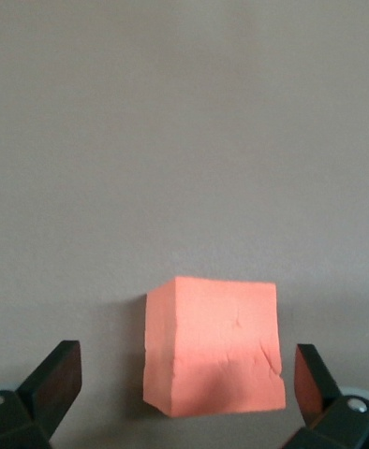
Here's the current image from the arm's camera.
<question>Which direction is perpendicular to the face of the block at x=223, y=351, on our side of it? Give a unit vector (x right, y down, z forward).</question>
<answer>(0.29, -0.33, -0.90)</answer>
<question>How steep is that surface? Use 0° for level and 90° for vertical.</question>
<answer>1°.</answer>
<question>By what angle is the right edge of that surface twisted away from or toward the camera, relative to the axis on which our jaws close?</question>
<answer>Away from the camera by 21°.</answer>
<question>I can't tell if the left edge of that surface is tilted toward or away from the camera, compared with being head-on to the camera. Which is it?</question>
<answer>Toward the camera.</answer>
